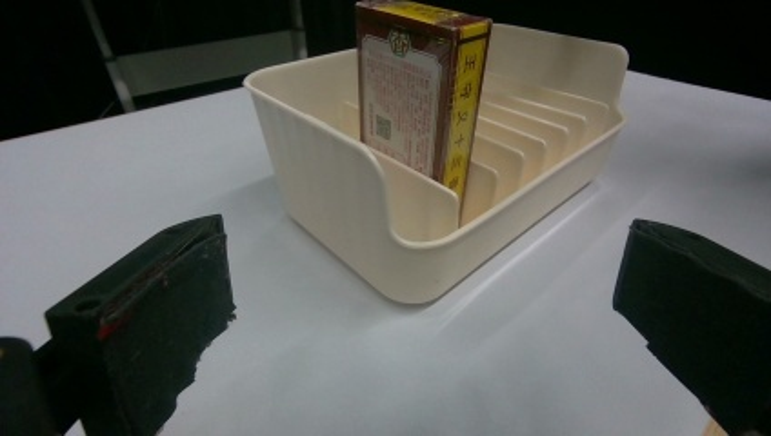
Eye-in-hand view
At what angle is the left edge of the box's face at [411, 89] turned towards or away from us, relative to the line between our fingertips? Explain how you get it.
Normal (right, down, forward): (-0.75, 0.41, -0.52)
Line between the fingertips: (1.00, 0.00, 0.00)
Result: Away by 48 degrees.
